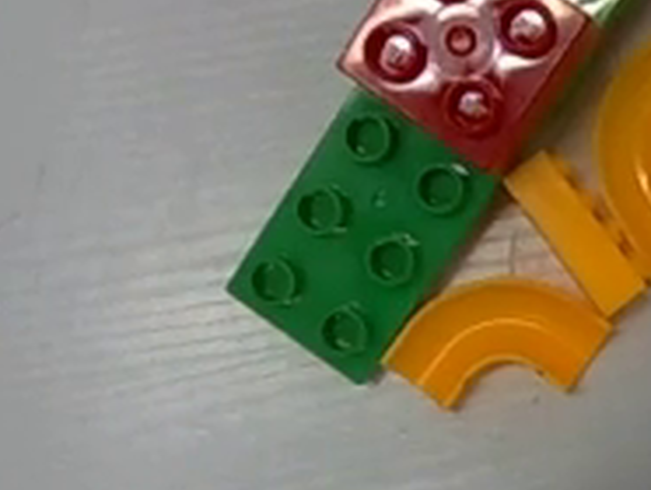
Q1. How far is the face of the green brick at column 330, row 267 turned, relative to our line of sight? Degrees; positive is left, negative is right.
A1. 14

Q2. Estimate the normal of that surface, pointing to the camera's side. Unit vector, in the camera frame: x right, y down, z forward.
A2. (-0.24, 0.08, -0.97)

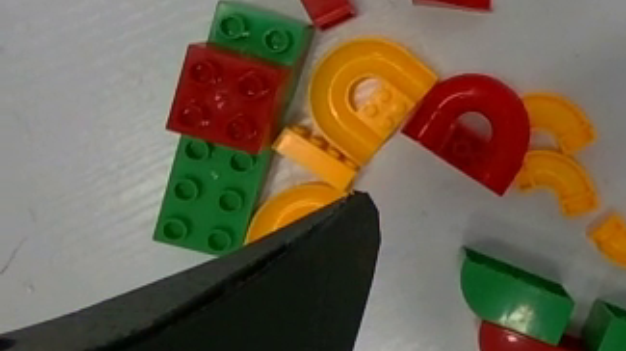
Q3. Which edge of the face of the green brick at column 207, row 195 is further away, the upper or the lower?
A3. Lower.

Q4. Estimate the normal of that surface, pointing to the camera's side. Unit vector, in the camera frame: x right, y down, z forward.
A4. (-0.17, 0.22, -0.96)

